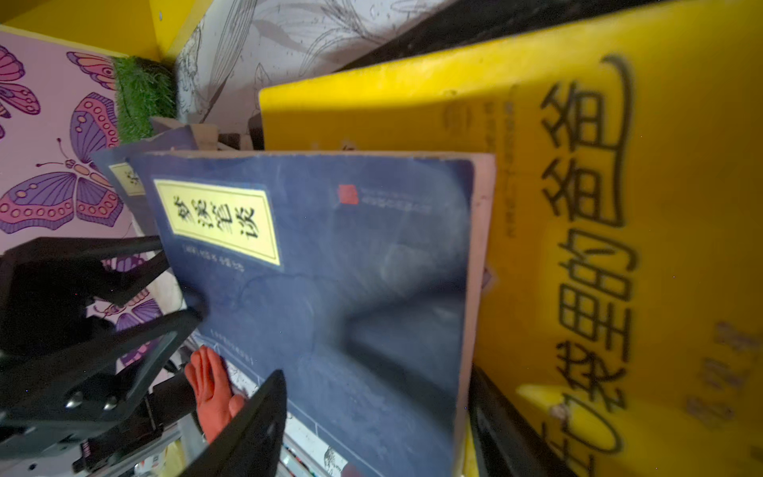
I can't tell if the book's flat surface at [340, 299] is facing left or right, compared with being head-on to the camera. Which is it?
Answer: Left.
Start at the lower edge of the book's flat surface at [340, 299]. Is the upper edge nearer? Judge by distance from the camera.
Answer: Yes.
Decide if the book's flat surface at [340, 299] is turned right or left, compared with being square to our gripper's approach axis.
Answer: Left.
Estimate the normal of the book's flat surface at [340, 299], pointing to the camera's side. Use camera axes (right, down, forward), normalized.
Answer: [-0.53, 0.32, -0.79]
